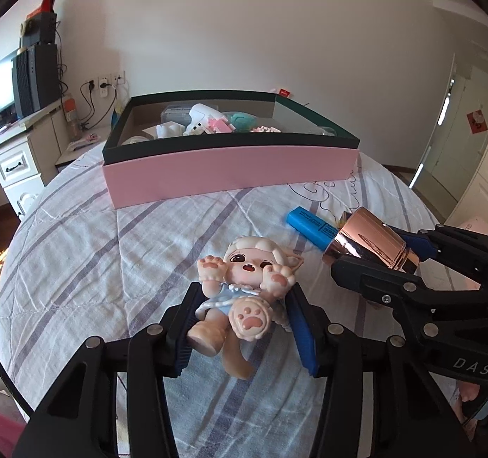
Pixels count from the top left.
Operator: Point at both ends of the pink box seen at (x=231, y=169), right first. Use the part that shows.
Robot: (x=359, y=163) and (x=105, y=191)
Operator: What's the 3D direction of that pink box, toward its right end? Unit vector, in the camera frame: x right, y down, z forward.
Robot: x=0.93, y=-0.18, z=0.31
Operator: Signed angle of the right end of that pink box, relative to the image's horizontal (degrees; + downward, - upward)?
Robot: -6
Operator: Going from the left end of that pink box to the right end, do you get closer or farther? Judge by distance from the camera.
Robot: Farther.
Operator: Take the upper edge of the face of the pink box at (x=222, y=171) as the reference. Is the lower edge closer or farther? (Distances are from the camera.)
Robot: Farther.
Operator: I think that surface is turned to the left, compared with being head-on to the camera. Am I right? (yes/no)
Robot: No.
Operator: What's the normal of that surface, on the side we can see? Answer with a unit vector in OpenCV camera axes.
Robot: x=0.35, y=0.67, z=-0.66
